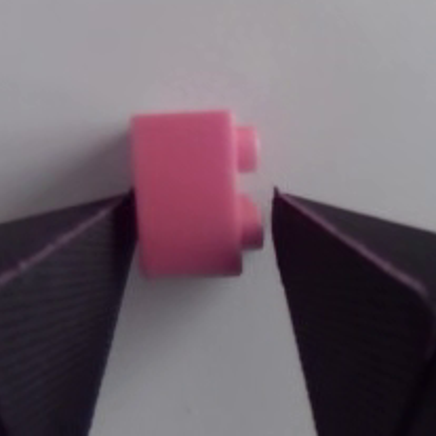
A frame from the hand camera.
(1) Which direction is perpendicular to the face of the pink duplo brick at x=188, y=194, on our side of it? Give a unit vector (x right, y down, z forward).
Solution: [0.04, 0.30, -0.95]
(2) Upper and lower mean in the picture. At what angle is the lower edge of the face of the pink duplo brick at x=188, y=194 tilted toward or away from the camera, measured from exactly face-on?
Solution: 15 degrees away from the camera
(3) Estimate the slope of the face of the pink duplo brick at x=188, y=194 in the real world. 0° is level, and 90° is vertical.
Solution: 7 degrees
